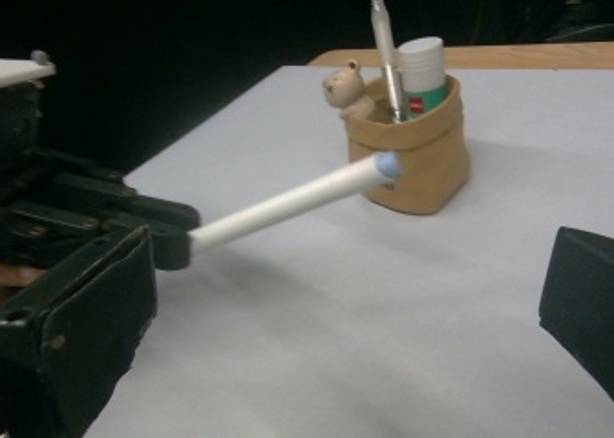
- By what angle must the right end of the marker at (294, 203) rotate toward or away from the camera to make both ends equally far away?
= turn it away from the camera by 26 degrees
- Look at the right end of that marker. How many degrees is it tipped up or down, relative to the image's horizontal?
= up by 22 degrees
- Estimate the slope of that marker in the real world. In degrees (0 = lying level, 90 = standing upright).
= 10 degrees
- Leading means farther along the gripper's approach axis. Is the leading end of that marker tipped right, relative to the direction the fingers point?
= nope
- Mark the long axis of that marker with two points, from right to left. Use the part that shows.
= (398, 161) and (188, 244)
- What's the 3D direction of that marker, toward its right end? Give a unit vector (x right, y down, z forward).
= (0.86, -0.32, -0.39)
